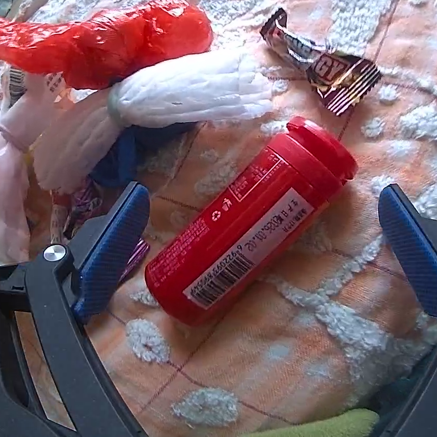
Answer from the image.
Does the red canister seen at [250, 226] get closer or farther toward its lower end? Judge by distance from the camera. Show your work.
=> Ends: lower [163, 310]; upper [332, 135]
Axis, upper to lower (right, down, forward): (-0.67, 0.71, 0.21)
Result: Farther.
